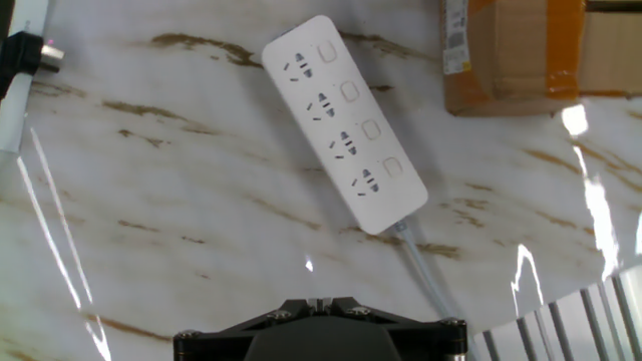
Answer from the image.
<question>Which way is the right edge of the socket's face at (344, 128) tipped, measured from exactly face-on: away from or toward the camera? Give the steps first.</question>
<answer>Normal (right, down, forward): x=0.10, y=0.06, z=-0.99
Result: away</answer>
